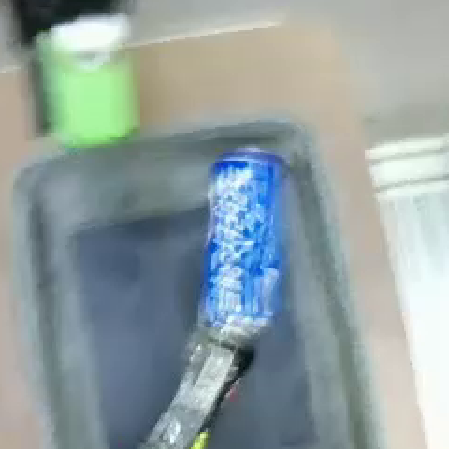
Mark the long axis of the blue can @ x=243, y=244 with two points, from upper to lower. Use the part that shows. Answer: x=250, y=148 and x=235, y=341
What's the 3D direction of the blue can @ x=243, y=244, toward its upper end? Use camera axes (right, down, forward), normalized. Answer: (0.08, -0.96, 0.27)
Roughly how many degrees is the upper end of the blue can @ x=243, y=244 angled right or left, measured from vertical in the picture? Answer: Right by 5 degrees
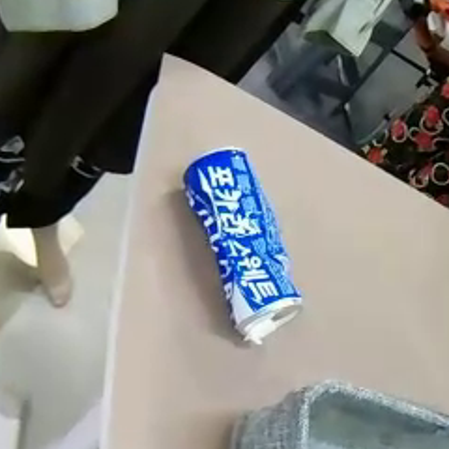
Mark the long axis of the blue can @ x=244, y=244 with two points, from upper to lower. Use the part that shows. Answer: x=218, y=150 and x=273, y=338
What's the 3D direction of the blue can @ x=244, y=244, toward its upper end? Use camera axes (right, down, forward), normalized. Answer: (-0.26, -0.89, 0.38)
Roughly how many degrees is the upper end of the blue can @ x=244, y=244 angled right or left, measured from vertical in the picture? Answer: Left by 16 degrees
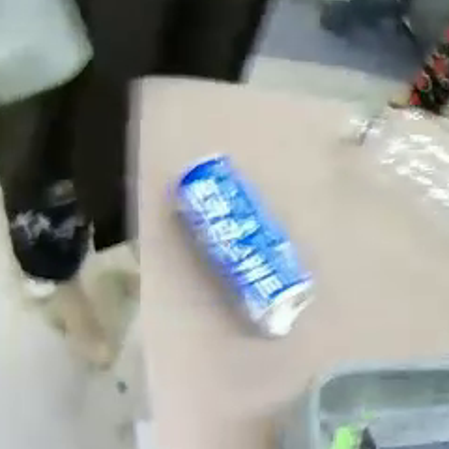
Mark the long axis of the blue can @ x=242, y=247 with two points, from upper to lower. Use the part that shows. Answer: x=192, y=165 and x=295, y=327
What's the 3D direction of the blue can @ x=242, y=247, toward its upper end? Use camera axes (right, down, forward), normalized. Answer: (-0.50, -0.77, 0.41)
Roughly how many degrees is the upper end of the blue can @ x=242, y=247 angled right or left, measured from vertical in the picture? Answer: Left by 33 degrees
